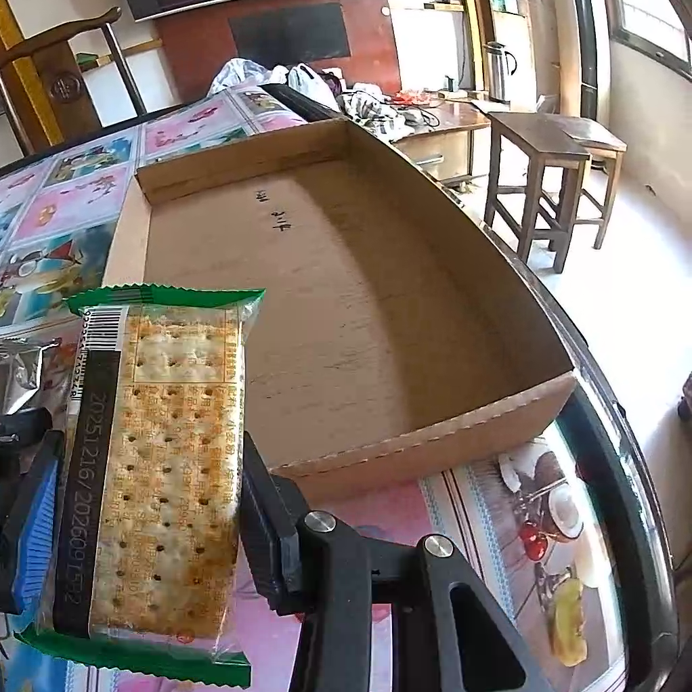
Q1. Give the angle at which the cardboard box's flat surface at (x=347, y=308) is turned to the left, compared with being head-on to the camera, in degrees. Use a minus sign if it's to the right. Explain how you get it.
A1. Normal (right, down, forward): (0.00, -0.64, -0.77)
Result: 1

